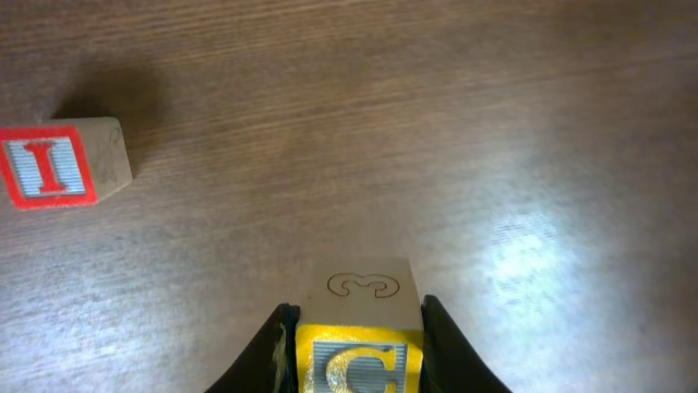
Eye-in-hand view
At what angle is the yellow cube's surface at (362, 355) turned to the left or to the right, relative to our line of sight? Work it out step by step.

Normal (right, down, forward): [-0.03, 0.28, -0.96]
Result: 0 degrees.

